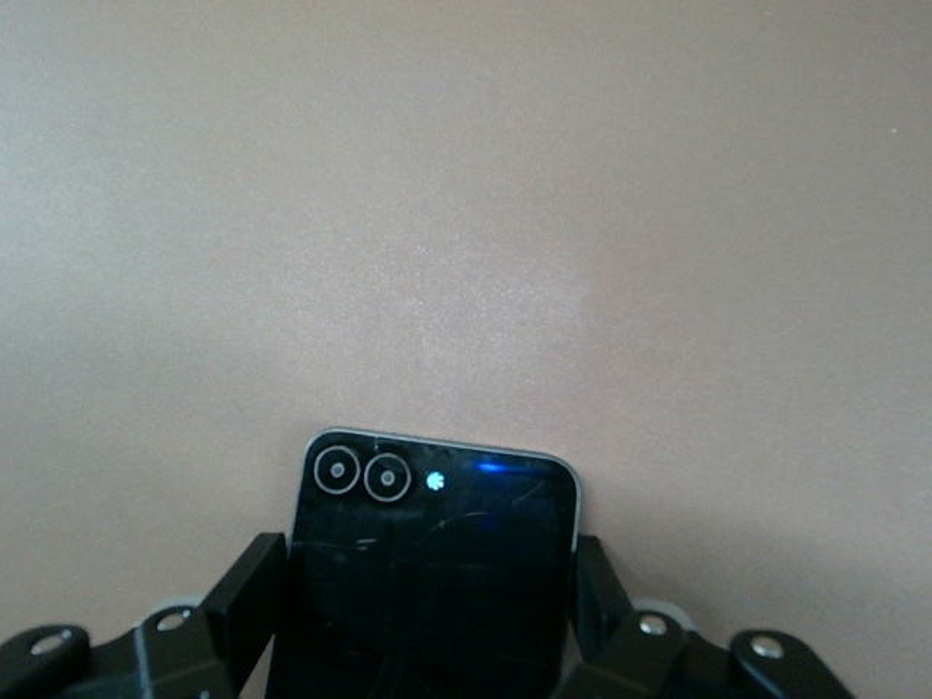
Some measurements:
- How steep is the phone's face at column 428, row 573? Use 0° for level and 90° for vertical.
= 3°.
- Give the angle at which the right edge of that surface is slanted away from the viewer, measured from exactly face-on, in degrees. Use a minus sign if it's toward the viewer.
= -7
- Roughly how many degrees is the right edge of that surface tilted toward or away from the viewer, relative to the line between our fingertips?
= 3° toward.
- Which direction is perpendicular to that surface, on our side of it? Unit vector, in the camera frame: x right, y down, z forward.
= [-0.05, -0.15, -0.99]
